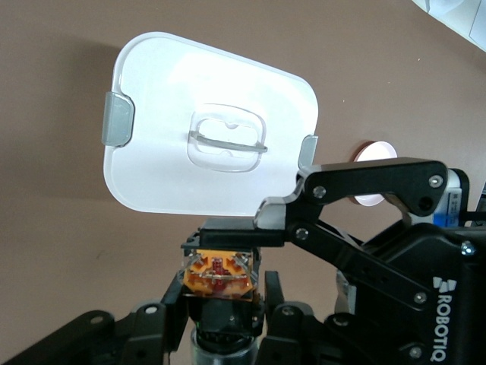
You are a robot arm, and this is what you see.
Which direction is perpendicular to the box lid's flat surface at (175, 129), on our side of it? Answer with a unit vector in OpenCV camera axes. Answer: [0.46, 0.24, -0.86]
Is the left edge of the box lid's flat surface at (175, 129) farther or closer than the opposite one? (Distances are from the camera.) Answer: closer
